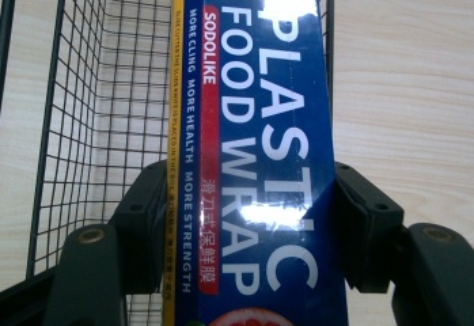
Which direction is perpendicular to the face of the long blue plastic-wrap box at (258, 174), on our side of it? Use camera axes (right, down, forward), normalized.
x=0.16, y=-0.22, z=-0.96

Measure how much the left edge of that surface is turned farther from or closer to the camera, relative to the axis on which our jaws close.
Closer by 6°.

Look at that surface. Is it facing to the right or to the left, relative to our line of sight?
Right.

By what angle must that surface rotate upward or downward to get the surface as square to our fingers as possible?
Turn it down by 30°.

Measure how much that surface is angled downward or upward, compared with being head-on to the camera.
Up by 11°.

